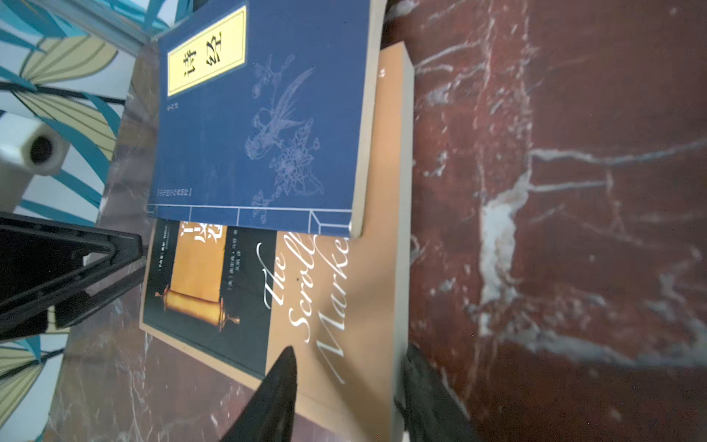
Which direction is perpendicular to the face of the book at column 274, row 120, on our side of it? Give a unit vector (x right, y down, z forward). x=-0.50, y=-0.09, z=-0.86
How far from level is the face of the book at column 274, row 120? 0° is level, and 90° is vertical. 3°.
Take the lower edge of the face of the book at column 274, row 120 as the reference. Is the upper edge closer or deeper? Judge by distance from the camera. Deeper.
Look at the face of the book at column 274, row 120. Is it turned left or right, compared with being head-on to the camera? Left.
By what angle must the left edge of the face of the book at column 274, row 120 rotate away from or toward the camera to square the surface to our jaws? Turn it toward the camera by 31°.
